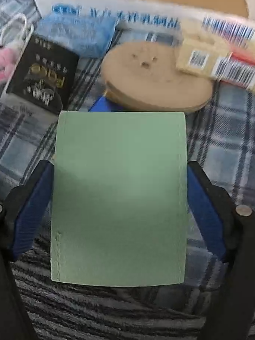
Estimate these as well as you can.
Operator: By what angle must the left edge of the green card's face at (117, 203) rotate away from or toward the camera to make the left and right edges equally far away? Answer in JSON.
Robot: {"turn": "toward", "degrees": 2}
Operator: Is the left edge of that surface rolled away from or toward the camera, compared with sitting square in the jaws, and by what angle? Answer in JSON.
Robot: {"direction": "away", "degrees": 3}
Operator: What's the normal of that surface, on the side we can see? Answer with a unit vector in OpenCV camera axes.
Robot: (0.00, -0.14, -0.99)
